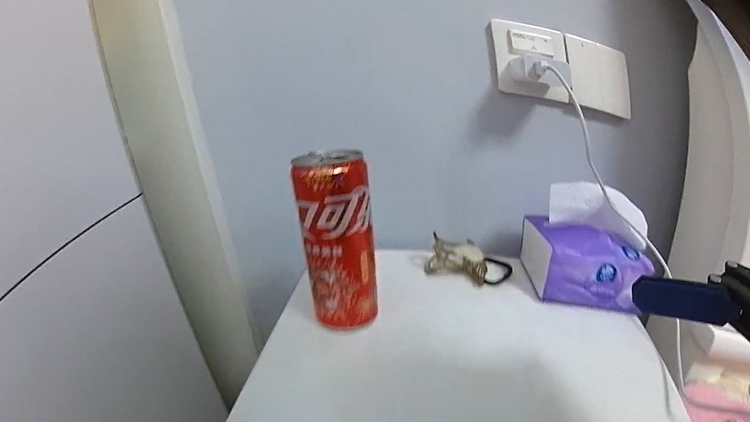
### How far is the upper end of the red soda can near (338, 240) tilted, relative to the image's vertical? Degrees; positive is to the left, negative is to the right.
8

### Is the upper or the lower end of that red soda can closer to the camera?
Upper

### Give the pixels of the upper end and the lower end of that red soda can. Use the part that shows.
(324, 151) and (349, 329)

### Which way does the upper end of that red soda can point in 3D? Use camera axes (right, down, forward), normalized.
[-0.08, -0.96, -0.27]

